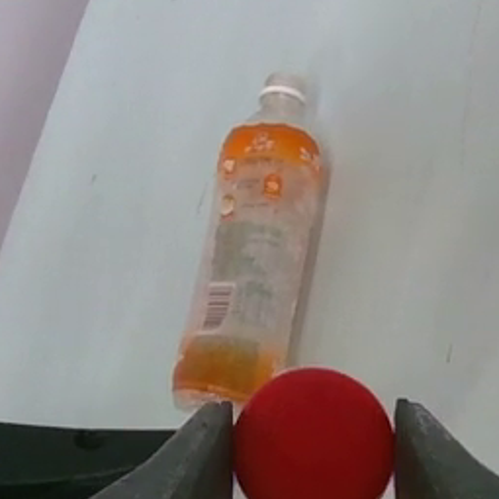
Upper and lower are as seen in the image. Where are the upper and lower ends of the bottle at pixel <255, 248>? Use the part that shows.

<294, 76> and <219, 415>

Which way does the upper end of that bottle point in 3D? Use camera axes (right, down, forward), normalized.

[0.21, -0.93, 0.31]

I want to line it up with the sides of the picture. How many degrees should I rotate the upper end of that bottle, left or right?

turn it 12° left

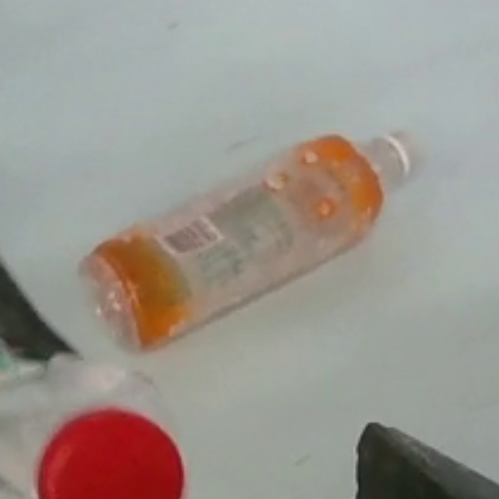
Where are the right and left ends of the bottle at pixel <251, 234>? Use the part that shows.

<413, 149> and <99, 314>

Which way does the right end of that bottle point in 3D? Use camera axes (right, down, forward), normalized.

[0.81, -0.43, 0.39]

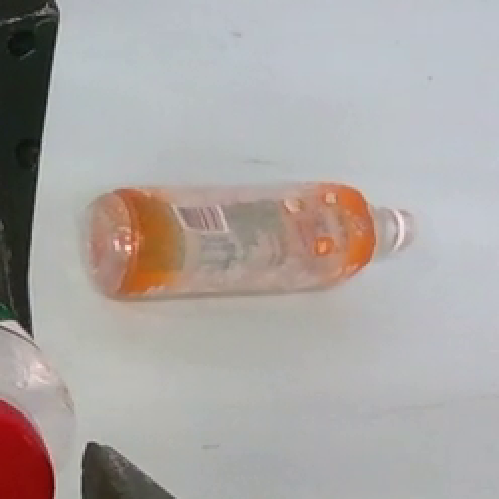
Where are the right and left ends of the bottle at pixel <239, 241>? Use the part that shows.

<415, 234> and <83, 248>

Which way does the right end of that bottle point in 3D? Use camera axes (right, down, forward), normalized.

[0.85, -0.02, 0.53]

